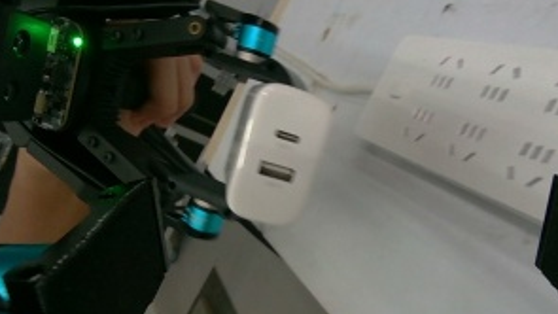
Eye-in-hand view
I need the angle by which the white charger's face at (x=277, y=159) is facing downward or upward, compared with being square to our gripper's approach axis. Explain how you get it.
Normal (right, down, forward): [0.16, 0.19, -0.97]
Fingers: [0.07, -0.22, 0.97]
Result: 2 degrees up
